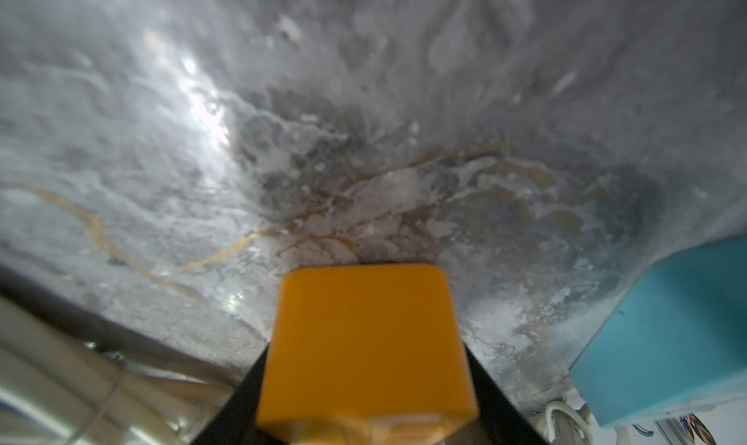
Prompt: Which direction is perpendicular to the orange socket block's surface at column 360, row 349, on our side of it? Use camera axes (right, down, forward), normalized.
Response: (0.05, -0.49, -0.87)

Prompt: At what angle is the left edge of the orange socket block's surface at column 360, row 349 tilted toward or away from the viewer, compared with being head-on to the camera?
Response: 0 degrees

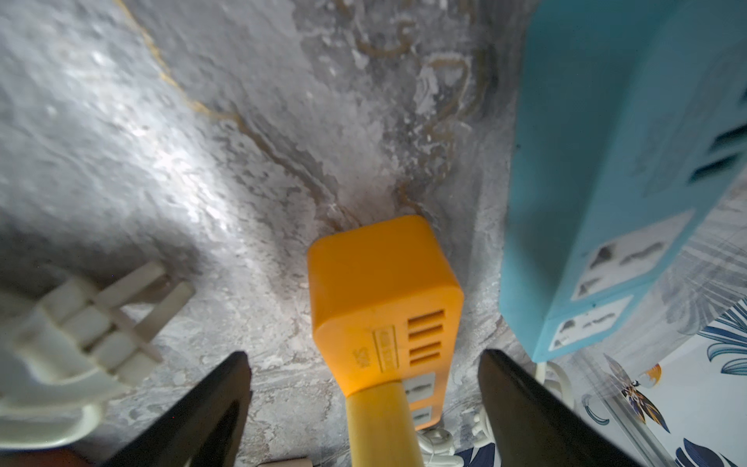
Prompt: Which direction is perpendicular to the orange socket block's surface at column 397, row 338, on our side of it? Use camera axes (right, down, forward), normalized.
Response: (0.21, 0.64, -0.74)

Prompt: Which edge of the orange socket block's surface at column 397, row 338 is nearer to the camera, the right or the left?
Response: left

